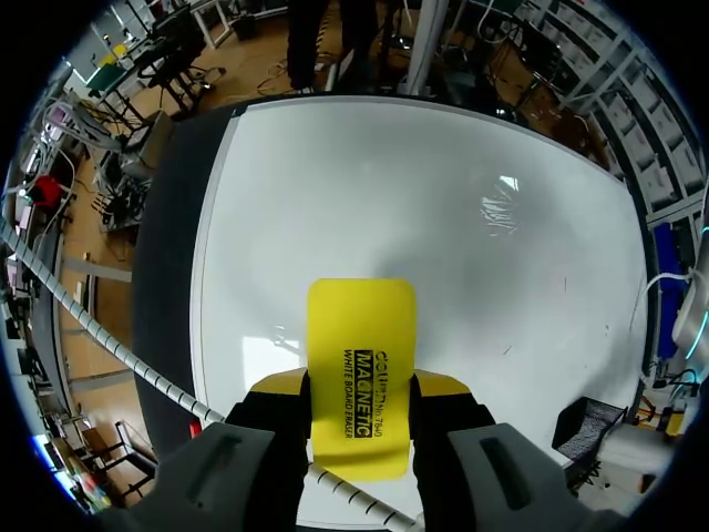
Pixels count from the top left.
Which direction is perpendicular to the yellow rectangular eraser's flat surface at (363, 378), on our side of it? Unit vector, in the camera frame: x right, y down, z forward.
(-0.01, -0.17, -0.98)
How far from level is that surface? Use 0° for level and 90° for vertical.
1 deg
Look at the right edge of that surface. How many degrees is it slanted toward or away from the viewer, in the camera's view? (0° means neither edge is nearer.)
Away from the viewer by 2 deg
